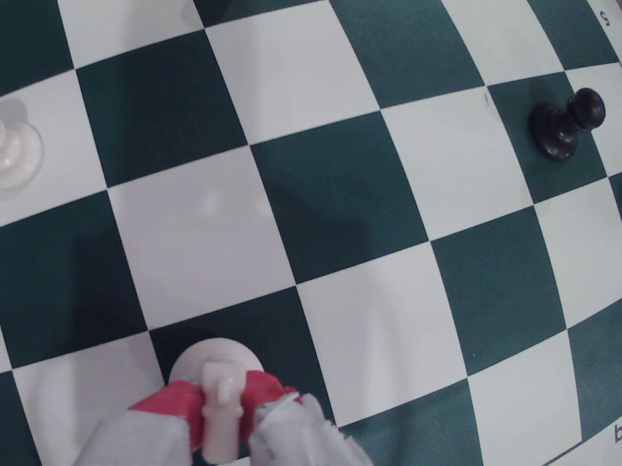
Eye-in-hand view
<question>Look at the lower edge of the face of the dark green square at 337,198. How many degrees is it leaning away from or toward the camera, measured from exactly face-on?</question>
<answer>13 deg toward the camera.</answer>
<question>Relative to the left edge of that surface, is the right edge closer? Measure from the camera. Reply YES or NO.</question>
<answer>NO</answer>
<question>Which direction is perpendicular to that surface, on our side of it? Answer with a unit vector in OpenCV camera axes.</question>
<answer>(0.13, -0.16, -0.98)</answer>
